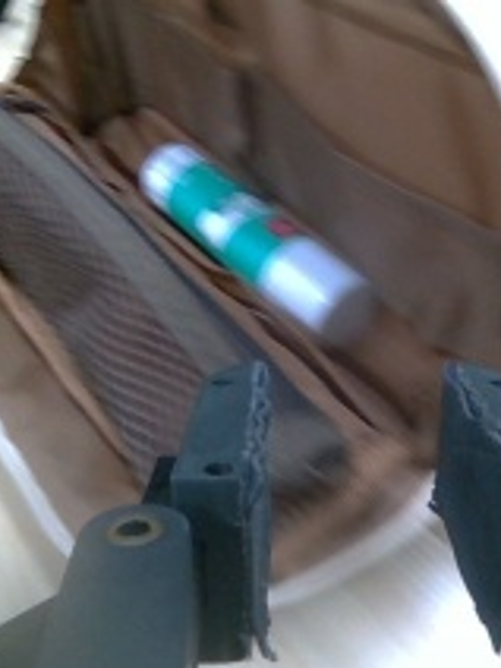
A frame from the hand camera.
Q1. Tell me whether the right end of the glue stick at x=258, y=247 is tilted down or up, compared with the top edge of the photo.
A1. Down.

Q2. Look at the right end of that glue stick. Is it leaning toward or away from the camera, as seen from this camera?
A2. Toward.

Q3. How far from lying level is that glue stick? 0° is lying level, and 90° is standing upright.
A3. 2°.

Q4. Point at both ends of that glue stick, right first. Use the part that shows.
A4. x=362, y=330 and x=147, y=159

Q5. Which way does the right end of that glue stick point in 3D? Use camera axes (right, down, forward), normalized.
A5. x=0.63, y=0.57, z=-0.53

